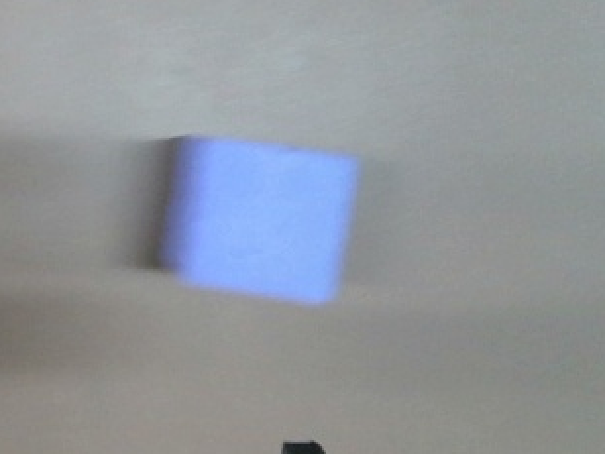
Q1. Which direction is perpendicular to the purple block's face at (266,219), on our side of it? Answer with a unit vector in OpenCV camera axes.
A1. x=0.28, y=0.14, z=-0.95

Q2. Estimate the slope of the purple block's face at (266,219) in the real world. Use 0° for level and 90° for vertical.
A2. 2°

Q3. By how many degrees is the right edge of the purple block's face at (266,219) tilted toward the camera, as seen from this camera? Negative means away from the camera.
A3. -14

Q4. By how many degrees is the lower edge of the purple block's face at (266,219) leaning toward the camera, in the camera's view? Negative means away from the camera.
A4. -8

